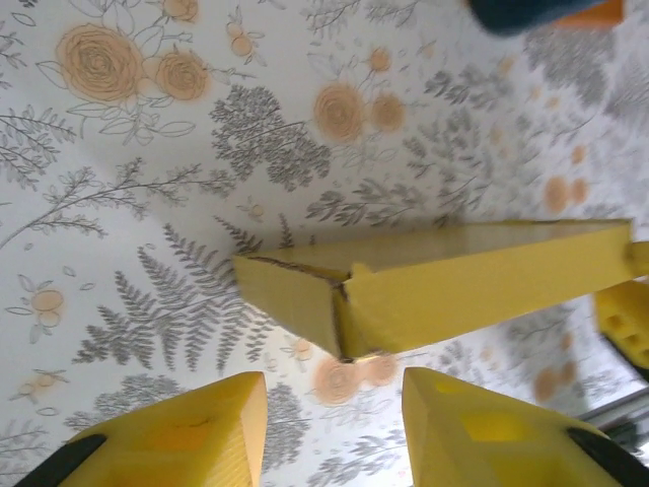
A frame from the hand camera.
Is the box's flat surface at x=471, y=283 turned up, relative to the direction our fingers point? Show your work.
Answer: Normal (right, down, forward): x=0.47, y=-0.07, z=-0.88
Fingers: x=0.01, y=-0.43, z=0.90
Result: yes
